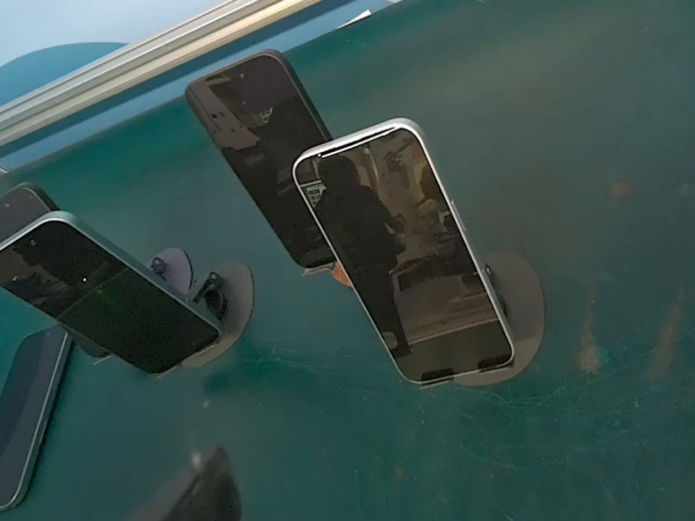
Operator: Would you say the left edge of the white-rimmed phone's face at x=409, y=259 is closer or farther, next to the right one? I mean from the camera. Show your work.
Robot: Normal (right, down, forward): (-0.29, 0.58, -0.76)
Result: farther
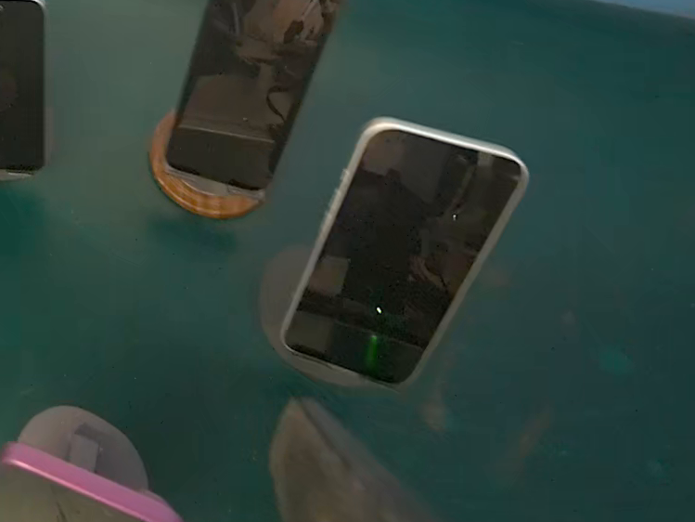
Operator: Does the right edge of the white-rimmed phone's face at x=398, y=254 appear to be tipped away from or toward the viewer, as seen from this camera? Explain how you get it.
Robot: Normal (right, down, forward): (0.12, 0.60, -0.79)
Result: away
